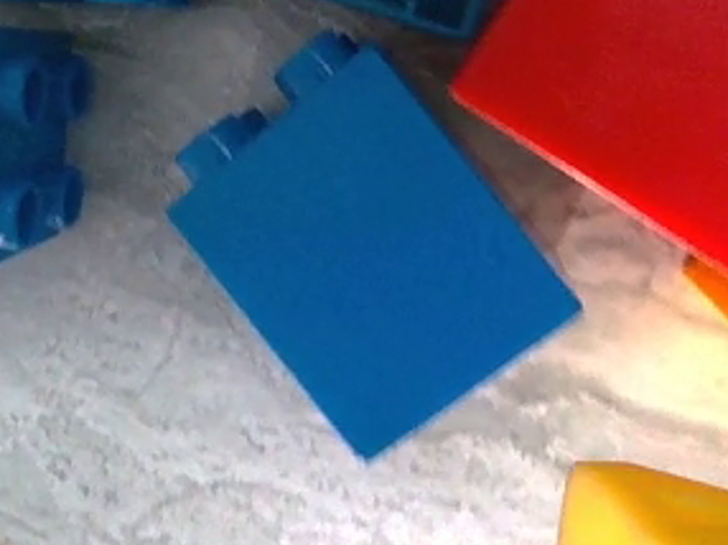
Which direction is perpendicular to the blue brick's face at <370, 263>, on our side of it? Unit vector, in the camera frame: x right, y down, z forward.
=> [-0.14, 0.23, -0.96]
